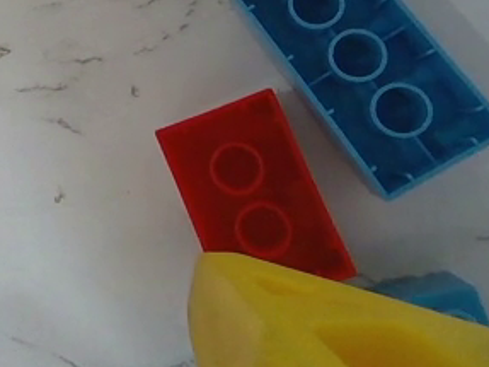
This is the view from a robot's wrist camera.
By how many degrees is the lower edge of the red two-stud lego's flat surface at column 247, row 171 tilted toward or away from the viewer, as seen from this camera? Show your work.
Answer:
Normal (right, down, forward): x=0.01, y=0.09, z=-1.00
Result: away from the viewer by 4 degrees
